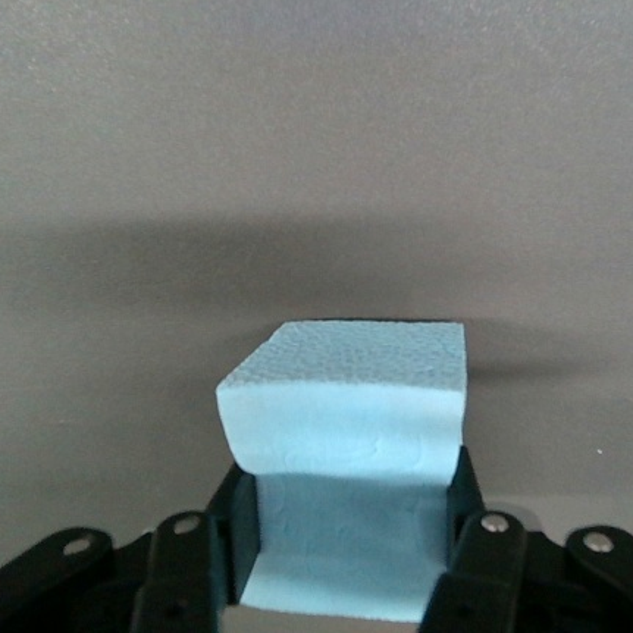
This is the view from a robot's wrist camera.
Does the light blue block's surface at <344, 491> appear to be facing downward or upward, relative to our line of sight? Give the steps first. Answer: Normal (right, down, forward): [-0.18, 0.23, -0.96]
Result: Down
